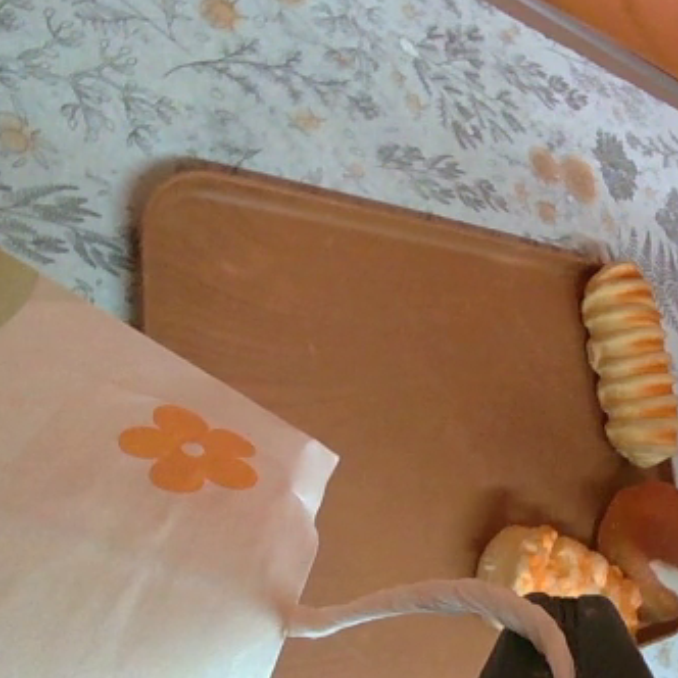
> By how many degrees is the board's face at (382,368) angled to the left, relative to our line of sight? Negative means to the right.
-37
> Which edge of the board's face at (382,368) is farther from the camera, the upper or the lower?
the upper edge
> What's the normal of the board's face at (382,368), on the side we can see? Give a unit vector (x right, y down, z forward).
x=0.54, y=-0.25, z=-0.80
